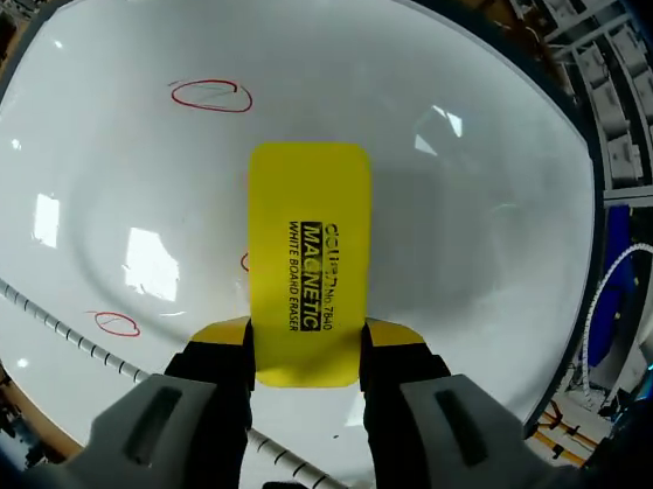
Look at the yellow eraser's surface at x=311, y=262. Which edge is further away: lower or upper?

lower

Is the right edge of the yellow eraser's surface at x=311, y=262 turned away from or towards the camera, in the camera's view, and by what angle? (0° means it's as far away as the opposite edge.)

3° away

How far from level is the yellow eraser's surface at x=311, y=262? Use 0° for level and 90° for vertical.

3°

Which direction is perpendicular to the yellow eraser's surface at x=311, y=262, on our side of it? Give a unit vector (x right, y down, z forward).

x=0.11, y=0.10, z=-0.99

